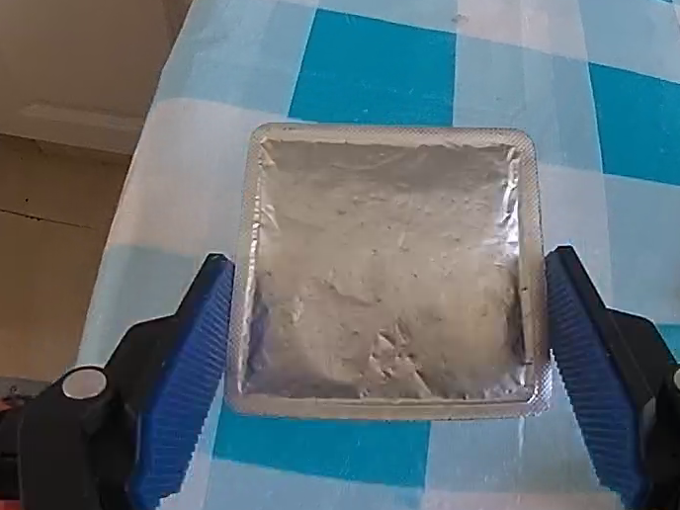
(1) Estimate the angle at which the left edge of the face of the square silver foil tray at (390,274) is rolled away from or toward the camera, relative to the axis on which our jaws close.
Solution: 2 degrees away from the camera
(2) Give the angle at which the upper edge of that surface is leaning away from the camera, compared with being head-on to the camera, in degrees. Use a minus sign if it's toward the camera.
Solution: 13
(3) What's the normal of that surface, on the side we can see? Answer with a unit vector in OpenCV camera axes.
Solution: (-0.10, -0.26, -0.96)
